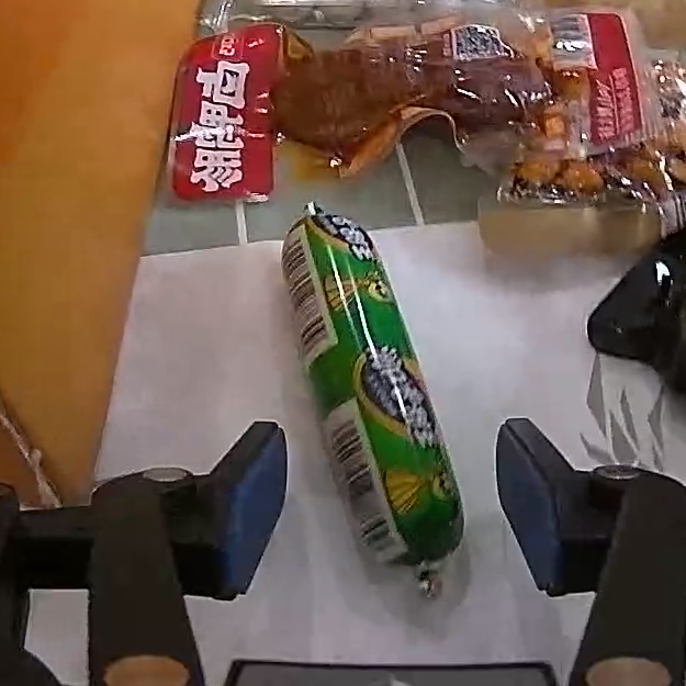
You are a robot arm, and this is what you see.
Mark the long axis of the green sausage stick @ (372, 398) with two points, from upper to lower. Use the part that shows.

(311, 206) and (436, 589)

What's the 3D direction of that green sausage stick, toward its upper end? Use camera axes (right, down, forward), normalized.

[-0.27, -0.85, 0.45]

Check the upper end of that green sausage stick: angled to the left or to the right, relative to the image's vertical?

to the left

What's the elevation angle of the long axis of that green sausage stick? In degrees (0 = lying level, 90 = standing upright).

2 degrees

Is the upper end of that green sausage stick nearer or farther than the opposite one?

farther

